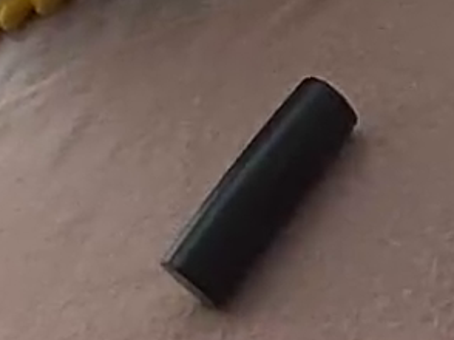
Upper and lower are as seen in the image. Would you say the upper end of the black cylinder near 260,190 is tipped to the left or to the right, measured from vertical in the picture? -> to the right
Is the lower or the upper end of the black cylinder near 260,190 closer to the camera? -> the lower end
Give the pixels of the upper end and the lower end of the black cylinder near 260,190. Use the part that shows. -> 339,93 and 187,290
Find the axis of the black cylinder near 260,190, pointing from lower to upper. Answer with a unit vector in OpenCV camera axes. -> x=0.63, y=-0.75, z=0.21
